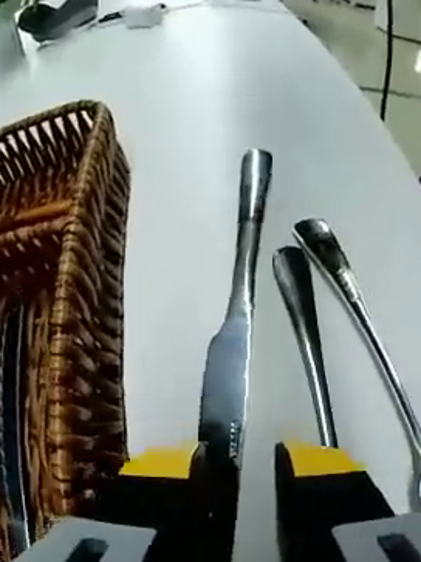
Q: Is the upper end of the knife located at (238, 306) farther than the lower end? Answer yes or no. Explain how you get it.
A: Ends: upper (259, 149); lower (216, 462)
Axis, lower to upper (right, down, forward): x=0.16, y=-0.87, z=0.46
Result: Yes
